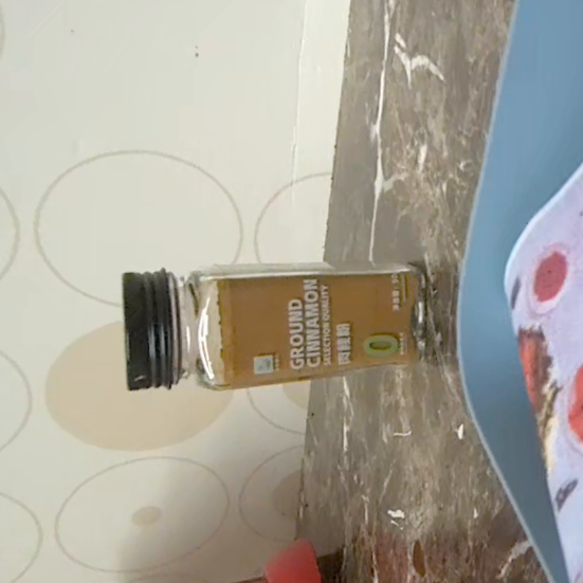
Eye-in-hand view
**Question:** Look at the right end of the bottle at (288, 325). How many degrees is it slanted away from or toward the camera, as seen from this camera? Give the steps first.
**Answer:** Ends: right (426, 318); left (122, 333)
Axis, left to right (right, down, forward): (0.99, -0.02, 0.12)
Result: 7° away from the camera

